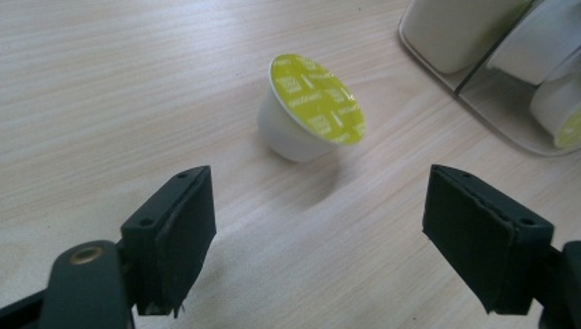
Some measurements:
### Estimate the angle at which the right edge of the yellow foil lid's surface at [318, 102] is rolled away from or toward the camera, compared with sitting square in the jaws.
Away by 33°

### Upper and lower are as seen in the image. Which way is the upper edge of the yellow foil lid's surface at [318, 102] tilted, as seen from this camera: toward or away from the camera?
Away

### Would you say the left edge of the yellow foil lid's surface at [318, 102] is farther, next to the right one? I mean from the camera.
No

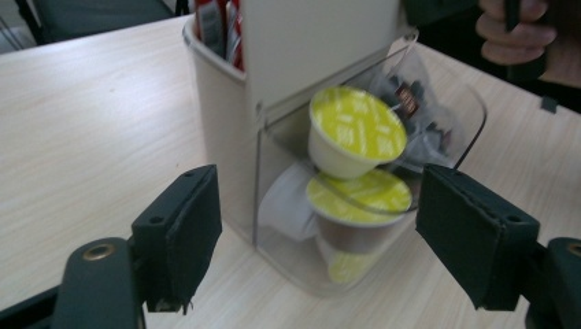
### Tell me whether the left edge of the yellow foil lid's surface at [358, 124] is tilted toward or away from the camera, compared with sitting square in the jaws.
Toward

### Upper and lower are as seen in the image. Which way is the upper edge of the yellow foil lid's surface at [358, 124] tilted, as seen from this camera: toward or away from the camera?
Away

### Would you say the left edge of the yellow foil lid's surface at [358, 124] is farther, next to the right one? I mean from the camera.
No

